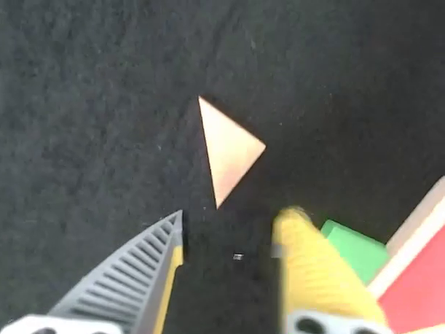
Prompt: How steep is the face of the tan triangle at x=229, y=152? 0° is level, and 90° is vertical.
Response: 4°

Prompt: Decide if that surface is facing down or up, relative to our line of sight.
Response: Down

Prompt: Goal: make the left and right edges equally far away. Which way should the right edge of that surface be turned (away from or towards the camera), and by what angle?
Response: Turn it 3° towards the camera

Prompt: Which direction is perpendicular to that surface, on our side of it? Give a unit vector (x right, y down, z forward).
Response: x=0.02, y=0.30, z=-0.95

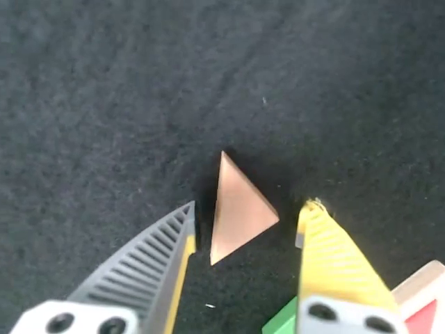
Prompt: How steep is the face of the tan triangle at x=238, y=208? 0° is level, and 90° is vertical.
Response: 12°

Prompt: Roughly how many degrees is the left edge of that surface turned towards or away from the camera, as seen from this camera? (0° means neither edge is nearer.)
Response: 12° towards the camera

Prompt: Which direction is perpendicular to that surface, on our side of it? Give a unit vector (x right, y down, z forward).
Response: x=0.14, y=0.21, z=-0.97

